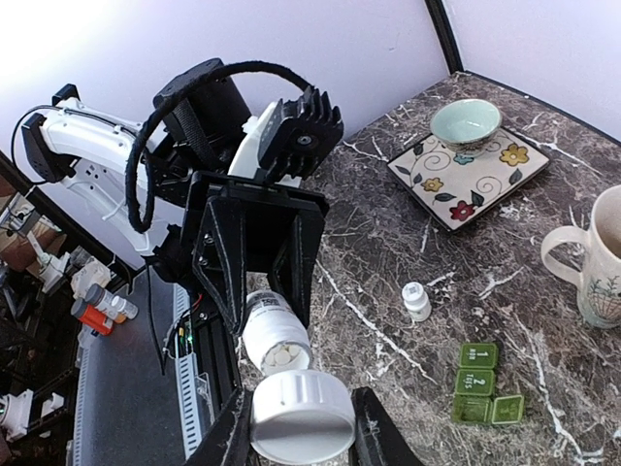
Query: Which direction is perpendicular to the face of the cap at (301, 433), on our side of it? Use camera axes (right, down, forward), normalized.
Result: [0.09, 0.36, -0.93]
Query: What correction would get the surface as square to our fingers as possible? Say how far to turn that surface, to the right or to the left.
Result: Turn it 4 deg left.
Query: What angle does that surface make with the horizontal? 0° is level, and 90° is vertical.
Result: 70 deg.
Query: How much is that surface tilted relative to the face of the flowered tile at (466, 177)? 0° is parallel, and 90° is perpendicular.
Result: 70 deg.
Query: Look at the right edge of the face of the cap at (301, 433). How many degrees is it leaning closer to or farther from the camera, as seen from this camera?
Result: 7 deg farther.
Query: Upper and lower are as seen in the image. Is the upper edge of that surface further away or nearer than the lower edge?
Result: Nearer.
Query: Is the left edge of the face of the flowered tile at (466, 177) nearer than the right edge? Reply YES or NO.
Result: NO
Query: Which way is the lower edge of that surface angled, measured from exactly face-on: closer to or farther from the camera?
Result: Closer.
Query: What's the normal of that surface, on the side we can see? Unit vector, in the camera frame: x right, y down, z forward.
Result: [-0.46, -0.61, -0.65]
